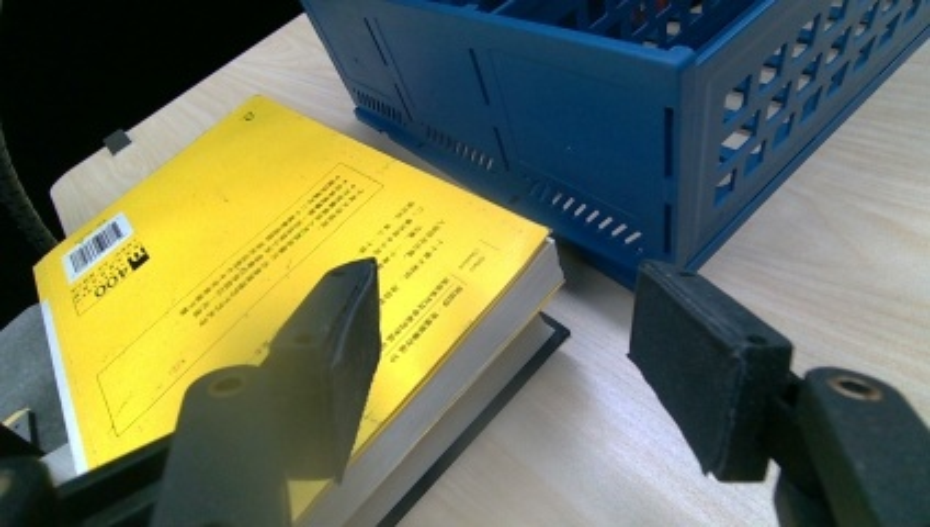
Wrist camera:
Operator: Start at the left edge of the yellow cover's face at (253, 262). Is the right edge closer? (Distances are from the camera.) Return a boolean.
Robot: True
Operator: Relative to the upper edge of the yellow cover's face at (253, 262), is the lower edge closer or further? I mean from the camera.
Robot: Closer.
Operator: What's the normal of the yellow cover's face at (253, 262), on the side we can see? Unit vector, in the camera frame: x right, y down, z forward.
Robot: [-0.33, -0.59, -0.74]
